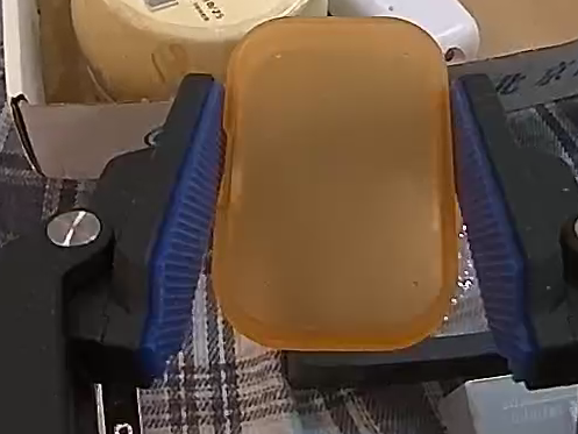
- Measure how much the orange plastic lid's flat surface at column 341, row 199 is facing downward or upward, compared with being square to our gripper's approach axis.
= 37 deg up.
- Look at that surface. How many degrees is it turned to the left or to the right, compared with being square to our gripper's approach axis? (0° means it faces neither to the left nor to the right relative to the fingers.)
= 0 deg.
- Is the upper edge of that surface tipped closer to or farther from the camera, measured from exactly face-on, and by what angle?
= 1 deg closer.
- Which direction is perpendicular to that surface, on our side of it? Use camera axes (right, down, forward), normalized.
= [-0.04, 0.05, -1.00]
